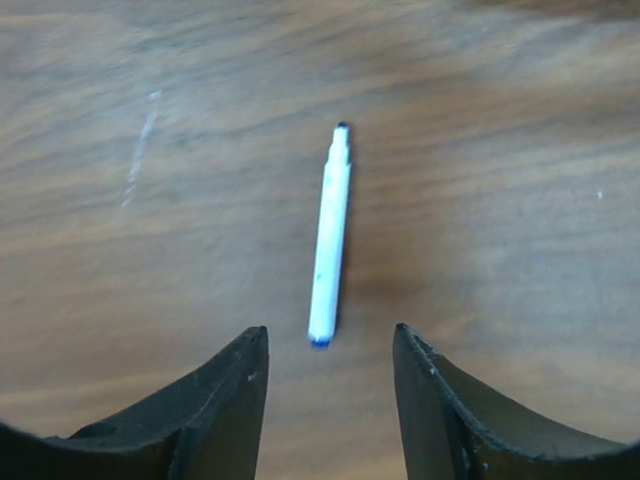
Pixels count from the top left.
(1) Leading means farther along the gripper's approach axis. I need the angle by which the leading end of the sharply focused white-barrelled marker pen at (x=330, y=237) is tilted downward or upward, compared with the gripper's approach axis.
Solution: Up by 54°.
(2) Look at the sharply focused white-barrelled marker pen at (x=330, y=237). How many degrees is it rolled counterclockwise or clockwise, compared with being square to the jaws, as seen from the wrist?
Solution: CW by 7°.
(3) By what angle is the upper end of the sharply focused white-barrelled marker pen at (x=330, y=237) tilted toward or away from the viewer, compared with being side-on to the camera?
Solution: Toward by 10°.
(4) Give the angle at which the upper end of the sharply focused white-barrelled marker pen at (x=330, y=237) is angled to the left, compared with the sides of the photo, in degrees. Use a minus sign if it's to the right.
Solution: -5
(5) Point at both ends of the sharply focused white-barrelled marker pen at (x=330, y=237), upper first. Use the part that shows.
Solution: (x=341, y=123) and (x=320, y=348)
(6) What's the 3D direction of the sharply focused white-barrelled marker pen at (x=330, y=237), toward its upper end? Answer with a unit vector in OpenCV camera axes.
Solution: x=0.09, y=-0.98, z=-0.18
